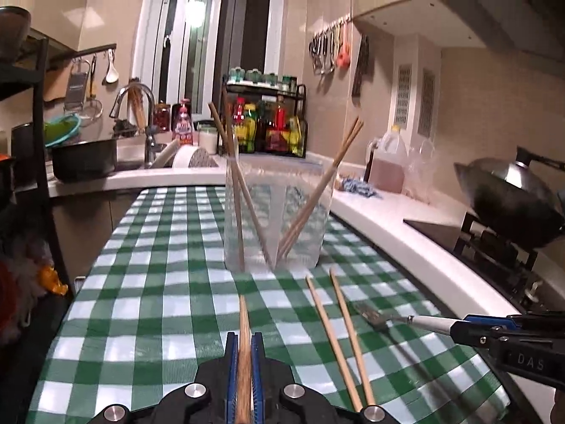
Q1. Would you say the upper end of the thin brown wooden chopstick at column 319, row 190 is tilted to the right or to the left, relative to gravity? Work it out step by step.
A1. Ends: upper column 360, row 120; lower column 276, row 259
Axis, lower to upper (right, down, forward): (0.51, -0.85, -0.11)
Up: (0.13, -0.95, -0.30)
Result: to the right

